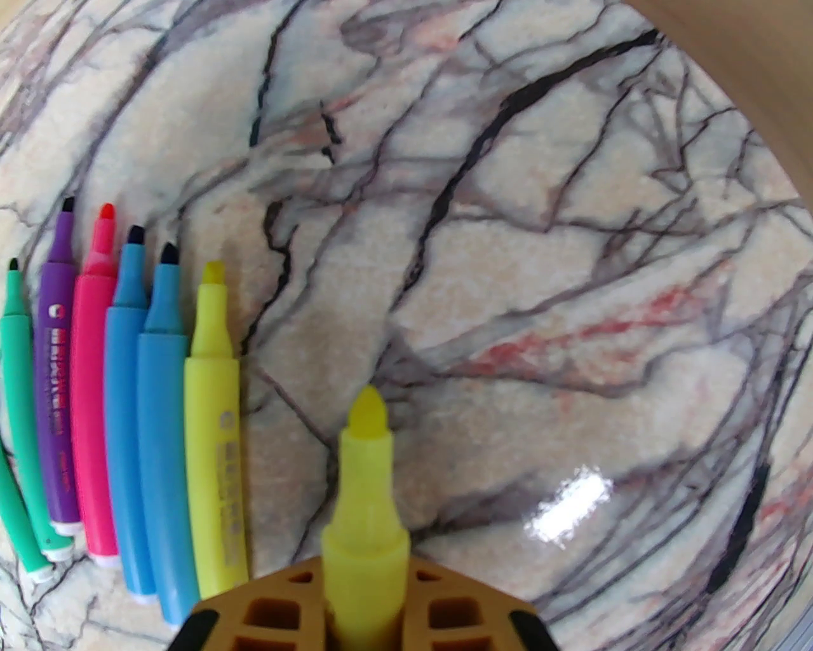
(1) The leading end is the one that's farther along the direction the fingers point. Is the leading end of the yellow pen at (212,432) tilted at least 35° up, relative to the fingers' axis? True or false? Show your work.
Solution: Ends: upper (217,261); lower (226,598)
Axis, lower to upper (right, down, forward): x=0.00, y=-1.00, z=0.10
Fingers: x=-0.08, y=-0.45, z=0.89
Result: true
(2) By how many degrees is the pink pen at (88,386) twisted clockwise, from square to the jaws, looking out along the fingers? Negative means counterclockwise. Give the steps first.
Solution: Ends: upper (107,203); lower (105,566)
Axis, lower to upper (right, down, forward): x=0.03, y=-1.00, z=0.09
Fingers: x=-0.08, y=-0.45, z=0.89
Result: 3
